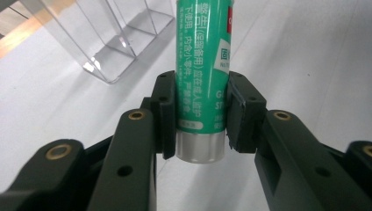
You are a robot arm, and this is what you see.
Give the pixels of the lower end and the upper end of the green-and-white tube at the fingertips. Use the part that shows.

(200, 163) and (204, 0)

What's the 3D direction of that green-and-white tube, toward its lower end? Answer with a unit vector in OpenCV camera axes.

[-0.02, 0.99, 0.13]

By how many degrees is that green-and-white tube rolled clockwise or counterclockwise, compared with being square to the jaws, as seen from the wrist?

1° clockwise

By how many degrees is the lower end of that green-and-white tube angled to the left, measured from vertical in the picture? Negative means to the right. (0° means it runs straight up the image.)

1

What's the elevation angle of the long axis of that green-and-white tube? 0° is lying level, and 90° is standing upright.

38°

